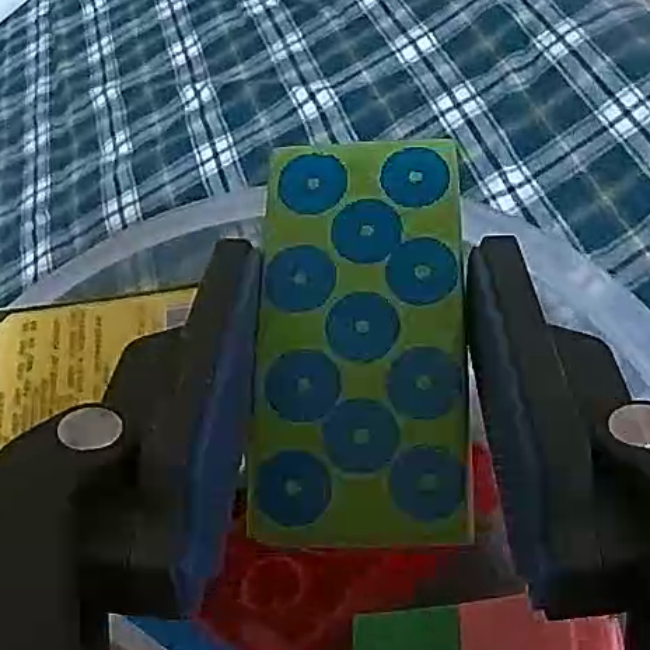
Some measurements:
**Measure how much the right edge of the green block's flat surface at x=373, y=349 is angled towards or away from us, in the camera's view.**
2 degrees towards.

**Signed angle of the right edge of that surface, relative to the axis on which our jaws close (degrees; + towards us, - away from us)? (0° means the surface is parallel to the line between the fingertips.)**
2

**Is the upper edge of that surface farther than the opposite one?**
Yes.

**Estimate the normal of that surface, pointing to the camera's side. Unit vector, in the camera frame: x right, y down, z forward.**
x=-0.09, y=-0.22, z=-0.97

